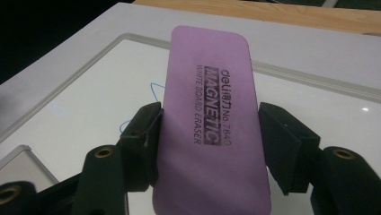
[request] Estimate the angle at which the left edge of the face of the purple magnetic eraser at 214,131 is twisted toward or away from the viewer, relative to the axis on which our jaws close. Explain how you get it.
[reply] Normal (right, down, forward): x=0.07, y=-0.46, z=-0.88
Line between the fingertips: x=1.00, y=0.01, z=0.01
Result: Toward the viewer by 4°.
